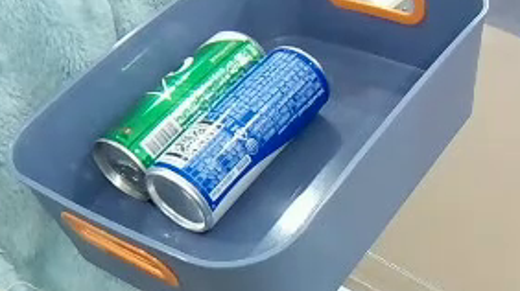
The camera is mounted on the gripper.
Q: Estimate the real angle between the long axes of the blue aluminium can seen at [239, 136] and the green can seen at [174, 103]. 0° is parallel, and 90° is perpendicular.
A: 2 degrees
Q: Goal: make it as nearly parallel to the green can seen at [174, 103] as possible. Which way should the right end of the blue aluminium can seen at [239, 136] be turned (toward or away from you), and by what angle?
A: 0 degrees
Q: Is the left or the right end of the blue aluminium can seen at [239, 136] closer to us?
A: Left
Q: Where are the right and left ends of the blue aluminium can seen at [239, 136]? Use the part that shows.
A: [317, 62] and [163, 212]
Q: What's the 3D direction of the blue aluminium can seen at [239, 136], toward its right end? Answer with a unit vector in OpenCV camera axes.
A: [0.59, -0.61, 0.53]
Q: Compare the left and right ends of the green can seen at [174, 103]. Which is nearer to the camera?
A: Left
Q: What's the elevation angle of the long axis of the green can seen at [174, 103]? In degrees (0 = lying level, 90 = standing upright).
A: 1 degree
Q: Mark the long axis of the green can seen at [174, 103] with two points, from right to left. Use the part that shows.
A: [248, 34] and [104, 175]
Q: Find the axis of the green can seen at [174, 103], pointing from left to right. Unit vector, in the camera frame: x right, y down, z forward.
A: [0.56, -0.64, 0.53]
